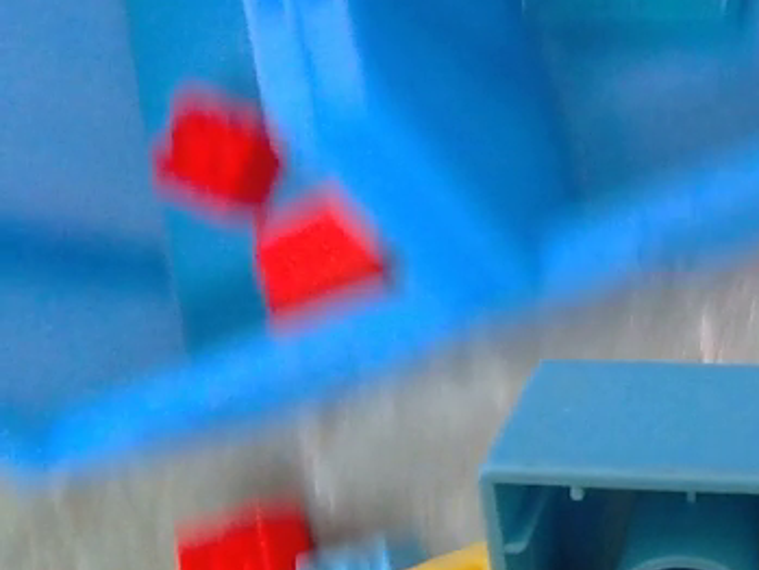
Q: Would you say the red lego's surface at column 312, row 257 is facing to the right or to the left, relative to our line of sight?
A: left
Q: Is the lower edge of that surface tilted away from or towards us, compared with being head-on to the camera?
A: towards
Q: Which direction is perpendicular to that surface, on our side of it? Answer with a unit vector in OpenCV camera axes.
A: [-0.57, -0.13, -0.81]
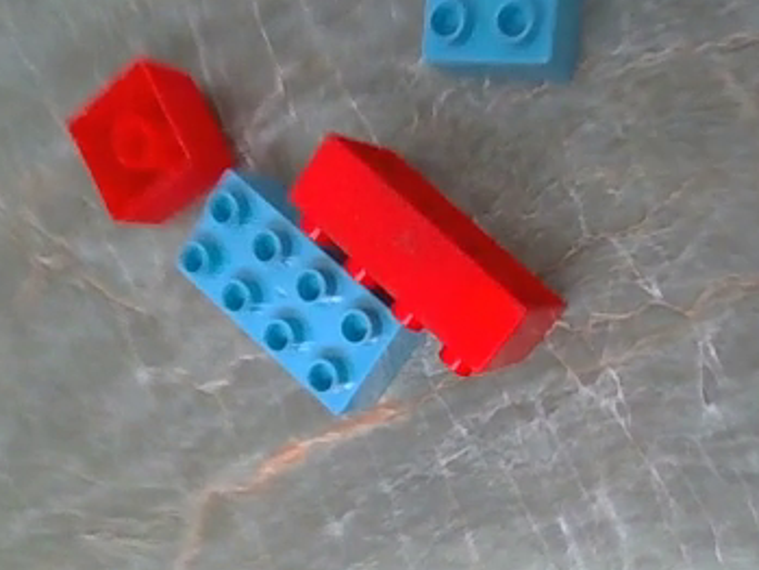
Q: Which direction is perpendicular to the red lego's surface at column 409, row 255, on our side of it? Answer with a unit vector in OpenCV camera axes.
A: [-0.48, 0.06, -0.88]
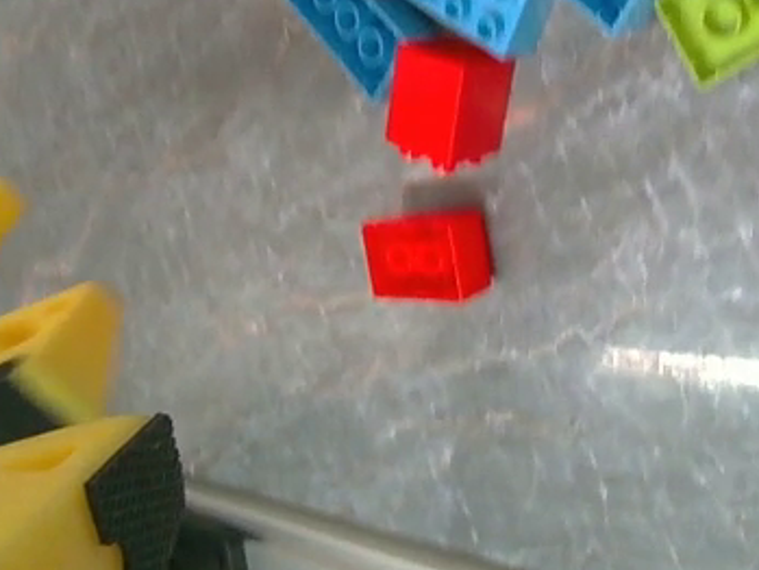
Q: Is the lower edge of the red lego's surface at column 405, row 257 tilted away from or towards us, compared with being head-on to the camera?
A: away
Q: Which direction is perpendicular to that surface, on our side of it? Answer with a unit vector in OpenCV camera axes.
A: [-0.63, 0.32, -0.71]
